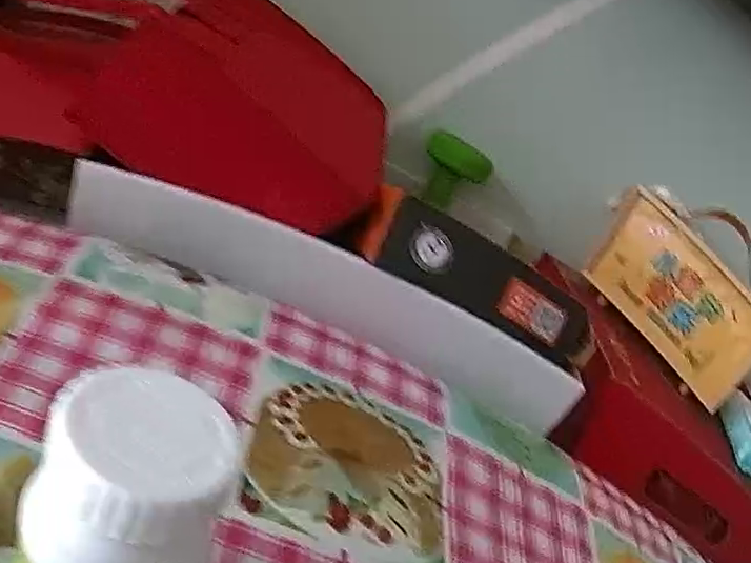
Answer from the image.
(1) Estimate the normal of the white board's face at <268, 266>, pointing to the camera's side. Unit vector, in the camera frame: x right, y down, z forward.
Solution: [0.07, 0.24, -0.97]
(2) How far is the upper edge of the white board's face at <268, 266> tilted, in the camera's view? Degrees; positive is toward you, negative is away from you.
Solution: 13
